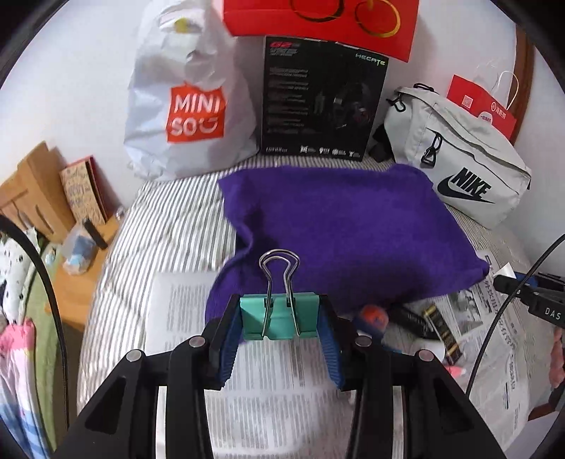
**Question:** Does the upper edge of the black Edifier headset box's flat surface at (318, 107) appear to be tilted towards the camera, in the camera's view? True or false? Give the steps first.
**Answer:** Normal (right, down, forward): [0.07, 0.75, -0.66]
Result: true

